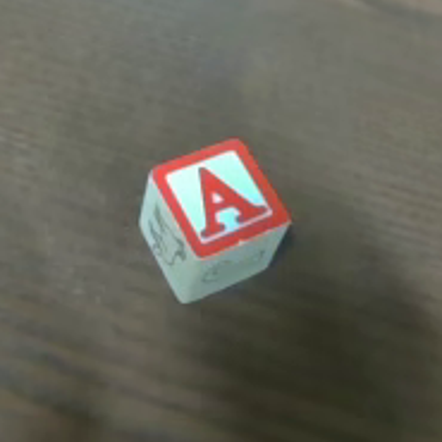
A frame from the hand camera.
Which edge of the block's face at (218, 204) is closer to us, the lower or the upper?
lower
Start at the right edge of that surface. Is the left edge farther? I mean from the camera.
no
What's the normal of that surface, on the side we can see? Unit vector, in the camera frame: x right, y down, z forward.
[0.19, -0.48, -0.85]
